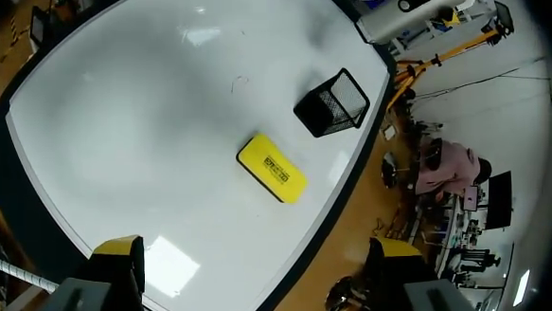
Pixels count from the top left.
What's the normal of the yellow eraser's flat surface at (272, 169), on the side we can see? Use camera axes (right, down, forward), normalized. [0.47, -0.14, -0.87]
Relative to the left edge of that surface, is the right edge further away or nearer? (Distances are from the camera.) Further away
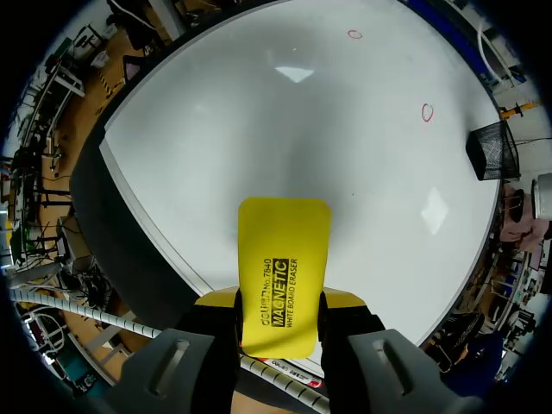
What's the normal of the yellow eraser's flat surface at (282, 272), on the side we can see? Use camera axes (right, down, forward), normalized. [-0.01, -0.06, -1.00]
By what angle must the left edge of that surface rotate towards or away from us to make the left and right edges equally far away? Turn it away from us by 2°
